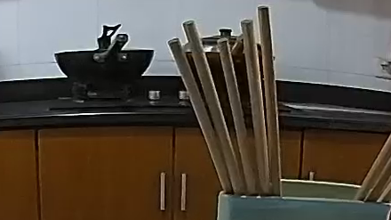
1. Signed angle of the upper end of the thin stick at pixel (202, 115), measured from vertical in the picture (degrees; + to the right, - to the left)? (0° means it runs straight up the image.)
-20
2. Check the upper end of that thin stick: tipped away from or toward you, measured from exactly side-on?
Toward
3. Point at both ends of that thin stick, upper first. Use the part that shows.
(173, 38) and (230, 193)
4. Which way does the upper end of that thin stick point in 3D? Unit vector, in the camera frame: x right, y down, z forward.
[-0.31, -0.87, -0.38]
